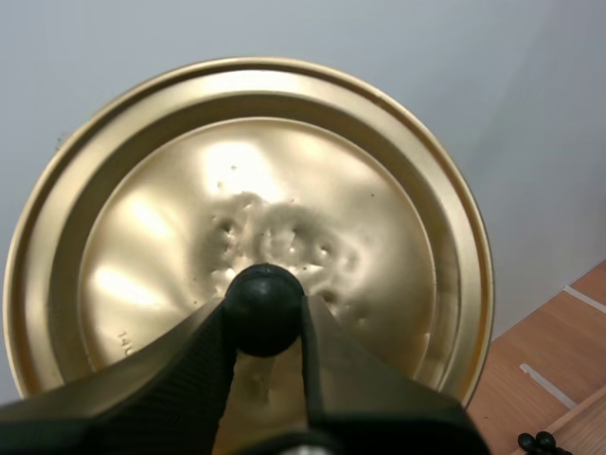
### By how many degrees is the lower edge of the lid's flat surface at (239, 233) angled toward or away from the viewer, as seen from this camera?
Toward by 5°.

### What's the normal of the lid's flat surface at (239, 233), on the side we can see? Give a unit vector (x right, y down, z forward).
x=0.06, y=-0.10, z=-0.99

